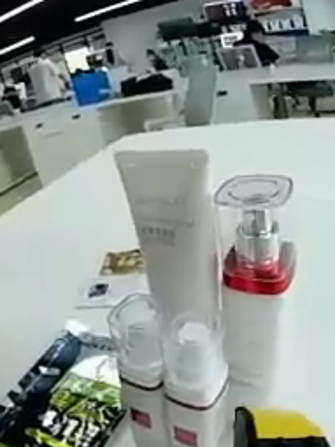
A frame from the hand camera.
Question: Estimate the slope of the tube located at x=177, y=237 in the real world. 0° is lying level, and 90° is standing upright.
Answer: 82 deg

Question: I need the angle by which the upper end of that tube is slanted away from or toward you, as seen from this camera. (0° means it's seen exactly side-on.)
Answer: 20 deg toward

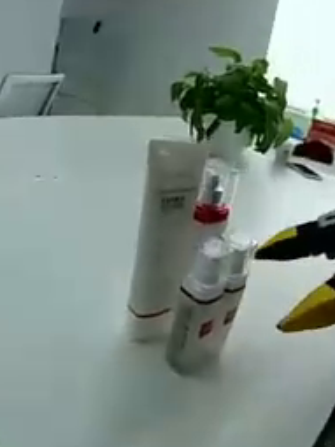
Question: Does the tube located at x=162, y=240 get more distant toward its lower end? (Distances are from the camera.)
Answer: yes

